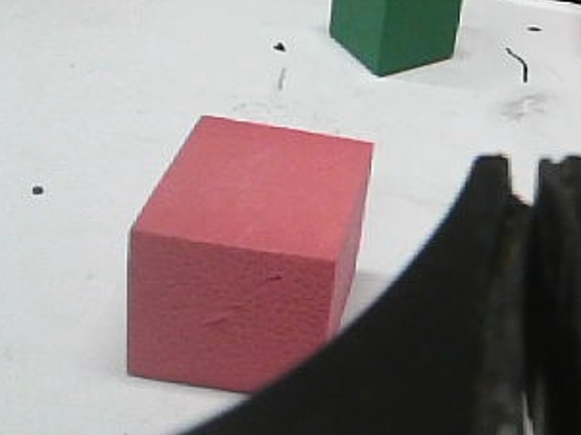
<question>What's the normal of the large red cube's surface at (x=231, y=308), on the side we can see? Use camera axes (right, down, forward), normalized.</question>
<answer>(-0.23, 0.63, -0.75)</answer>
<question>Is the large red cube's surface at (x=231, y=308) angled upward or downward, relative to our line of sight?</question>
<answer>Down</answer>
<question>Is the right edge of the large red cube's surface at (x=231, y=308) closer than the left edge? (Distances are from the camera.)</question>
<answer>Yes</answer>
